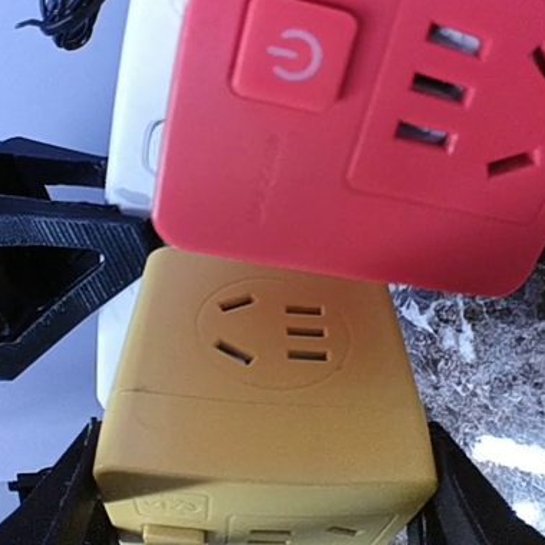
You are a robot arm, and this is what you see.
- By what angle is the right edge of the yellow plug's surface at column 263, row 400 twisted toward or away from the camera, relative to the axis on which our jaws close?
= Away by 6 degrees
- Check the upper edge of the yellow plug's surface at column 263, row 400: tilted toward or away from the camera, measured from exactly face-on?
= Away
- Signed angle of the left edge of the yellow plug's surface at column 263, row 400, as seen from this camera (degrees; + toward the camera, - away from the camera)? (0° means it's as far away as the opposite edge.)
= 6
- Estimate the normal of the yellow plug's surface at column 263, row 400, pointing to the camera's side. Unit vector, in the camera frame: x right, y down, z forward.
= x=0.09, y=-0.74, z=-0.66
